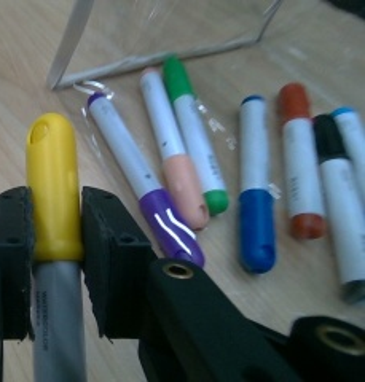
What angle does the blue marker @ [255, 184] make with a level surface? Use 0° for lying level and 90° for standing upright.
0 degrees
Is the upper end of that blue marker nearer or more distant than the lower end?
more distant
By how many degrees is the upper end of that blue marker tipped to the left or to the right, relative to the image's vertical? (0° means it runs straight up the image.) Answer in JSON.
{"direction": "left", "degrees": 2}
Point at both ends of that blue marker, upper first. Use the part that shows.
[251, 96] and [259, 273]
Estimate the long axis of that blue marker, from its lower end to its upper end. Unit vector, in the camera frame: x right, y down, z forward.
[0.08, -0.77, 0.64]
